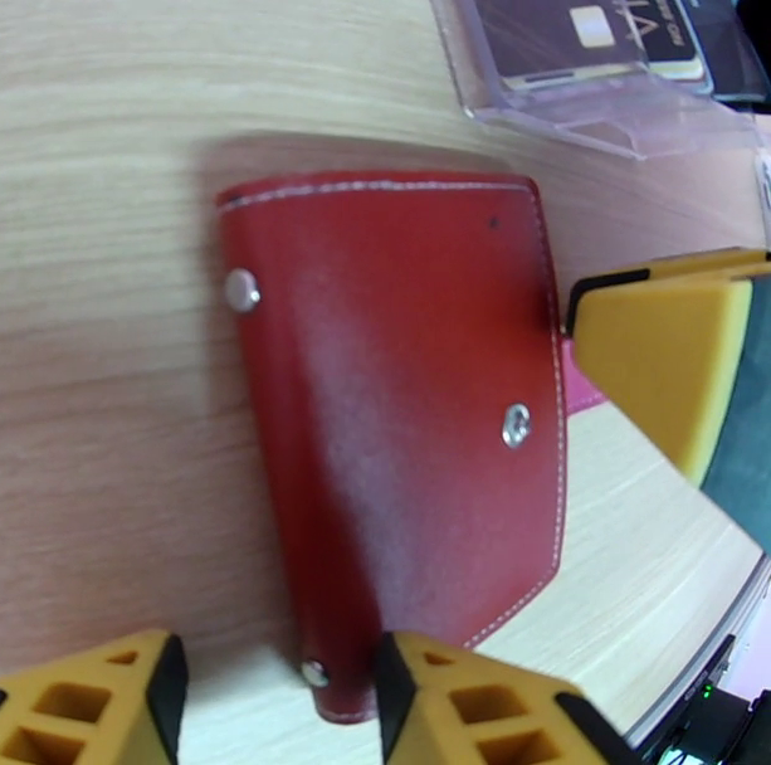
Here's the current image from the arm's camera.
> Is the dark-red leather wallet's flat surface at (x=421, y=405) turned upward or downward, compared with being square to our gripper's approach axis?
up
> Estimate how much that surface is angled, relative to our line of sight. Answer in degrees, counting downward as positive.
8
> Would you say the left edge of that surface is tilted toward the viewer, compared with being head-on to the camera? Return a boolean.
true
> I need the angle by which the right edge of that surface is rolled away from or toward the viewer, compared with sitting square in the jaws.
25 degrees away
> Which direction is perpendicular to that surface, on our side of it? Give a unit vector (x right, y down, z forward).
(0.61, 0.06, -0.79)
